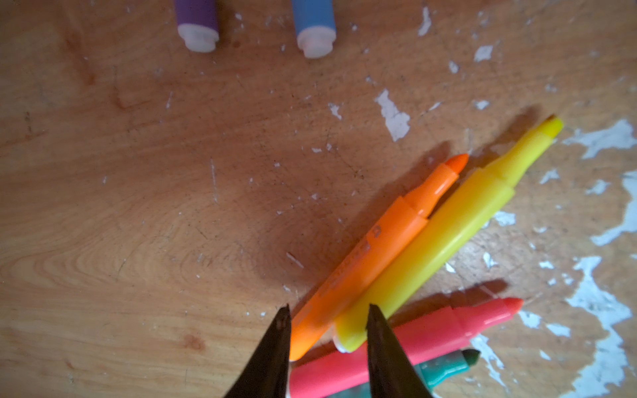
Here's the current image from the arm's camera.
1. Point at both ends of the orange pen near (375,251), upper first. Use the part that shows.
(464,152) and (284,351)
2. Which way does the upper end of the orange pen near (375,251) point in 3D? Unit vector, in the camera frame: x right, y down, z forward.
(0.60, -0.74, -0.30)
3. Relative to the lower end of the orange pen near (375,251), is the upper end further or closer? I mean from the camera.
Closer.
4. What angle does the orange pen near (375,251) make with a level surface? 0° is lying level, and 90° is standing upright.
2 degrees.
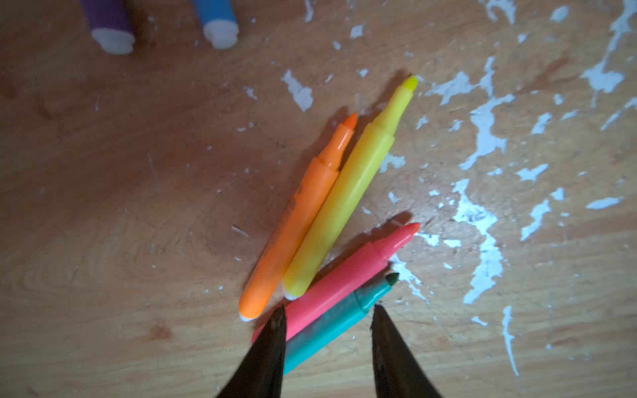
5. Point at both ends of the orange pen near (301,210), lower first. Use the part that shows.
(243,320) and (354,112)
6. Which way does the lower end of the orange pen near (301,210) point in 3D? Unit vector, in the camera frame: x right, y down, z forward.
(-0.48, 0.84, 0.26)
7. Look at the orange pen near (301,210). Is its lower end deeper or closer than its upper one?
Deeper.
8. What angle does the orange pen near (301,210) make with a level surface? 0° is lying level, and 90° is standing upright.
1 degree.
